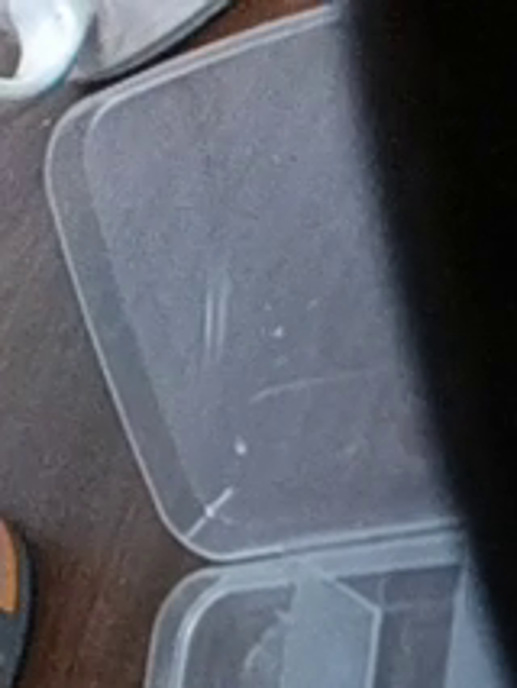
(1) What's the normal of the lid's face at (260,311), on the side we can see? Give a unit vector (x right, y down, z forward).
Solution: x=-0.36, y=0.48, z=-0.80
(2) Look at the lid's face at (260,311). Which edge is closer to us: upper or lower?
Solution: the upper edge
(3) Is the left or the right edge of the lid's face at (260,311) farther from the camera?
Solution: the left edge
